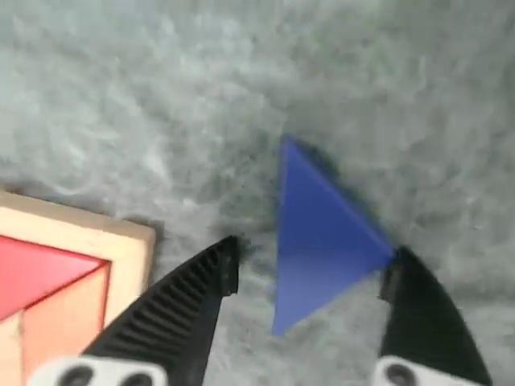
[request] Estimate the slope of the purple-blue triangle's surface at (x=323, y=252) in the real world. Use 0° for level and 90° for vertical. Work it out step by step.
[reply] Normal (right, down, forward): (-0.05, 0.36, -0.93)
Up: (-0.05, 0.37, -0.93)
Result: 1 deg
